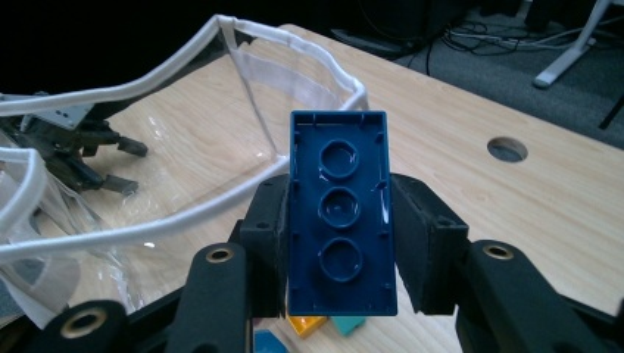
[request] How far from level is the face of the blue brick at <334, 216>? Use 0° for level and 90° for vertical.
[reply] 25 degrees
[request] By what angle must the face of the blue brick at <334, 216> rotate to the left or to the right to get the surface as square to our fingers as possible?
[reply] turn it right by 2 degrees
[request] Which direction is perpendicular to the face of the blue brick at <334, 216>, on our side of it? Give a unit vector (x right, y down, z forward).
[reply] x=-0.02, y=-0.26, z=-0.96
